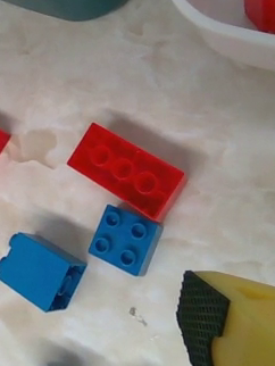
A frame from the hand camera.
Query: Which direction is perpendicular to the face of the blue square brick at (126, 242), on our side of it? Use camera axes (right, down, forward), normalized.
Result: (-0.20, -0.15, -0.97)
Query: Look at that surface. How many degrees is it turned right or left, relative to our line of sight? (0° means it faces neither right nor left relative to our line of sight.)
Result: left by 13°
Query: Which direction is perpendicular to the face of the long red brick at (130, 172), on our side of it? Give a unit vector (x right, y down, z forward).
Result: (-0.25, -0.09, -0.96)
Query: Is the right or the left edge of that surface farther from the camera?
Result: left
